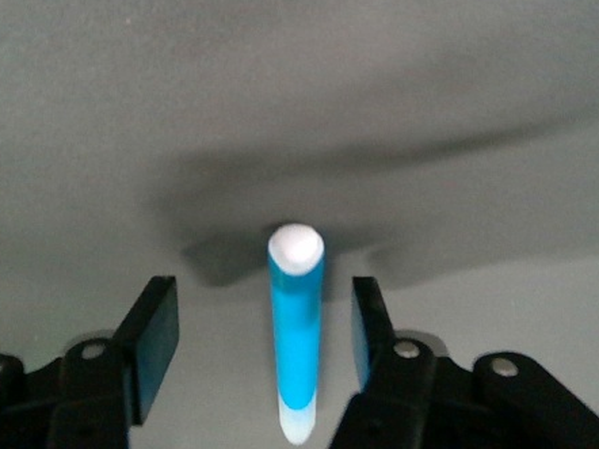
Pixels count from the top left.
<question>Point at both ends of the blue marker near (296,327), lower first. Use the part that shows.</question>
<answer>(299,444) and (294,224)</answer>
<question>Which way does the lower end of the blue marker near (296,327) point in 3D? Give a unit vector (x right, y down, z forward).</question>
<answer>x=0.01, y=0.65, z=0.76</answer>
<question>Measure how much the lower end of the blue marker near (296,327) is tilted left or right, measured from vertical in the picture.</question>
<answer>Right by 1 deg</answer>
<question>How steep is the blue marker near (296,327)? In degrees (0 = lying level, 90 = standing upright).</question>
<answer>2 deg</answer>
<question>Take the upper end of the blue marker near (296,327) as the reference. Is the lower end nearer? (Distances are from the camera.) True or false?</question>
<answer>False</answer>
